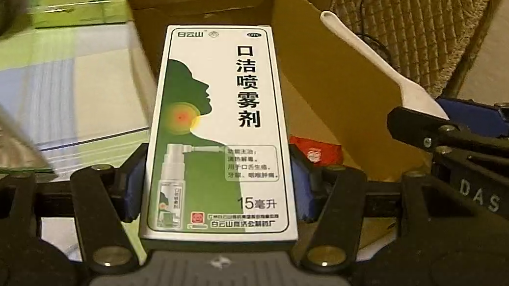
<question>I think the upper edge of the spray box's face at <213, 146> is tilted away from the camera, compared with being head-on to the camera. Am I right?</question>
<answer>Yes.</answer>
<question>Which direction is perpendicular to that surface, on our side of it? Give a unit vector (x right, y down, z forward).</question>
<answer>[0.08, -0.56, -0.82]</answer>
